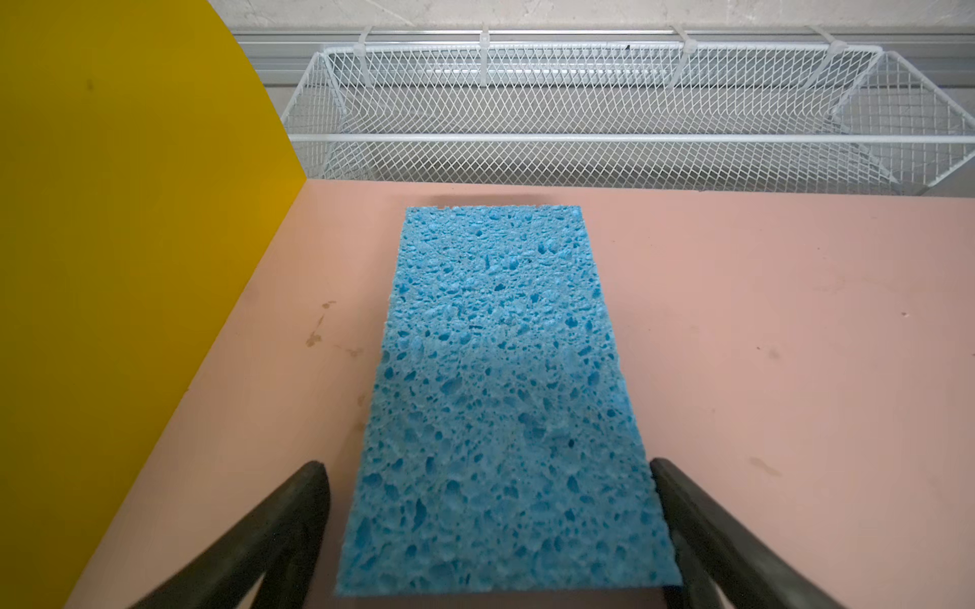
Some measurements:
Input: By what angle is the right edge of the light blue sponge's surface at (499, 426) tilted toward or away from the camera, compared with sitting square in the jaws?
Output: Toward the camera by 1 degree
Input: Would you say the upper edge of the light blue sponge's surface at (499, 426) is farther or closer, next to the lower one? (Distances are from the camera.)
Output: Farther
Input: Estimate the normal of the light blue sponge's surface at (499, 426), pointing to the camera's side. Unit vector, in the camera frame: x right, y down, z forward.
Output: [-0.01, -0.59, -0.81]
